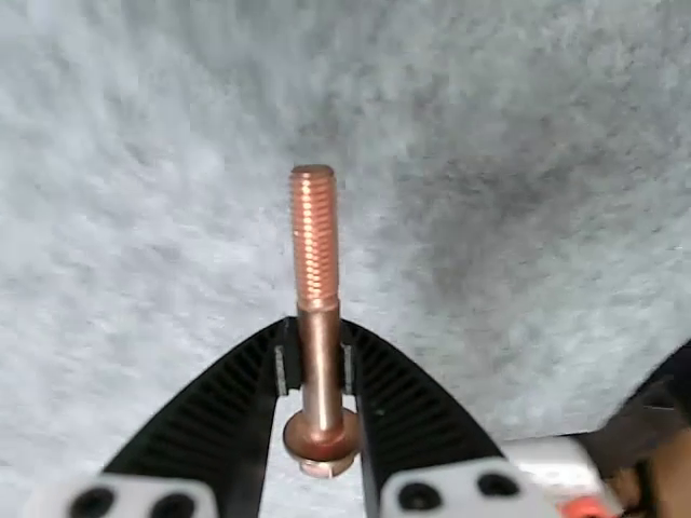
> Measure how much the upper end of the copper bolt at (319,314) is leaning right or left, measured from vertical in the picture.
2° left
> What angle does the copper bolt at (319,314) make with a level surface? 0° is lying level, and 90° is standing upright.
12°
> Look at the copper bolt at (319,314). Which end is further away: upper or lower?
The lower end
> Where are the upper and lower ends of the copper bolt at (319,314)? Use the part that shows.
(312,165) and (325,477)
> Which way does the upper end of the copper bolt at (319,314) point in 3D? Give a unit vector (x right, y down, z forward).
[-0.02, -0.95, -0.32]
